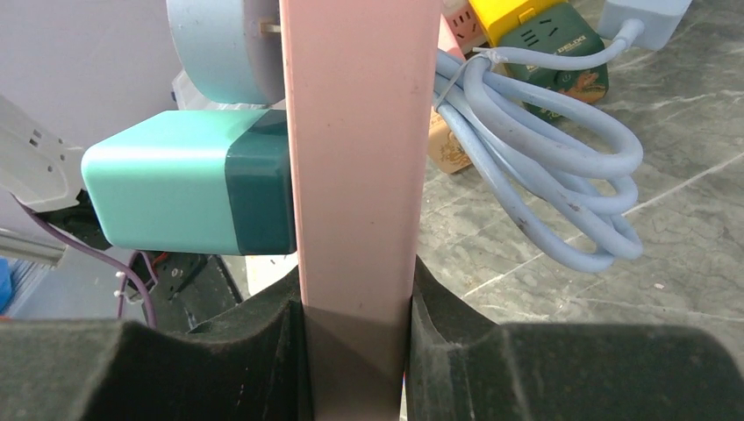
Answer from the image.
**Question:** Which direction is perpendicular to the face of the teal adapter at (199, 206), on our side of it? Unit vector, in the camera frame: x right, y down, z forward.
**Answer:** (-0.05, 0.42, -0.91)

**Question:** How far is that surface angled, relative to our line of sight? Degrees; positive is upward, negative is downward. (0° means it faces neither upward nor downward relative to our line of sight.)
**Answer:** -27

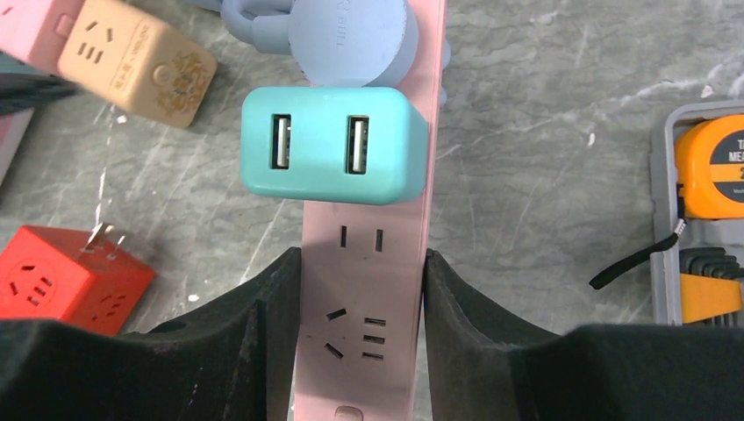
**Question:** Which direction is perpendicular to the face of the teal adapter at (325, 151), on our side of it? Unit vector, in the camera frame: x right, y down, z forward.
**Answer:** (-0.19, 0.05, -0.98)

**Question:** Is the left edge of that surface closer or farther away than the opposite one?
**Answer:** Farther away.

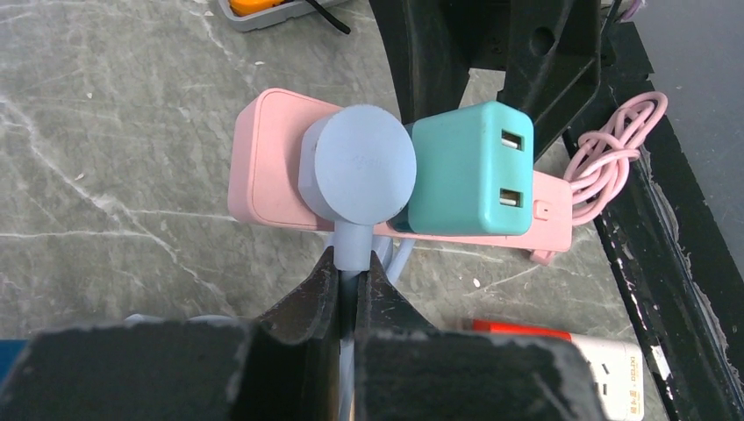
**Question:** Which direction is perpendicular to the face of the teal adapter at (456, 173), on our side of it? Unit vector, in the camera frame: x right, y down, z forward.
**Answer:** (-0.70, -0.13, -0.70)

